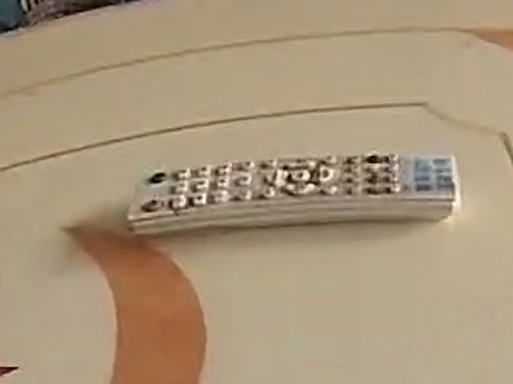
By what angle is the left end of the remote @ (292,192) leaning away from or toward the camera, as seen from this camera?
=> 3° away from the camera
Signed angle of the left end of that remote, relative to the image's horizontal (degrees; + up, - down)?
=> -3
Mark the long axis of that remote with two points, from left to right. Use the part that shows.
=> (126,208) and (458,191)
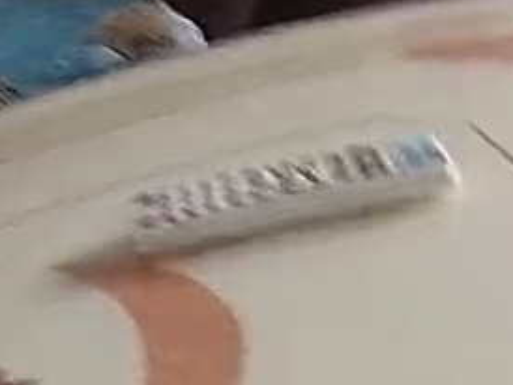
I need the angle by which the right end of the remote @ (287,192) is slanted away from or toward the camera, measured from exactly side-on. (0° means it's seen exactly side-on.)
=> 4° away from the camera
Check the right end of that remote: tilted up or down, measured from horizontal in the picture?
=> Up
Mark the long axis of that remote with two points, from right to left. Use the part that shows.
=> (454,159) and (123,233)
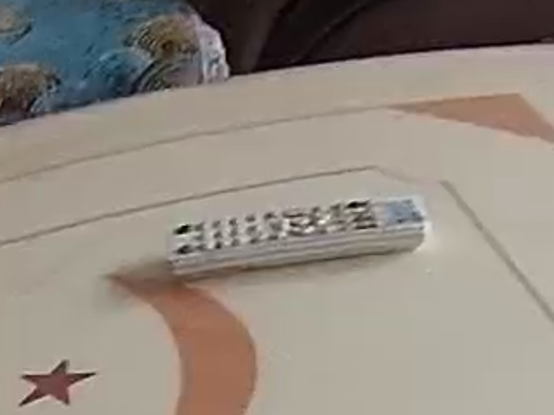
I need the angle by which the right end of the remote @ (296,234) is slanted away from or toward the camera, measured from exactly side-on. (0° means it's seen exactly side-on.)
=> 4° away from the camera
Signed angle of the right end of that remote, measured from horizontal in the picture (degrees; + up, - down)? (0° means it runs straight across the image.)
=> 7
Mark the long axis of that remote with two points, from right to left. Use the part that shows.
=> (427,220) and (166,254)
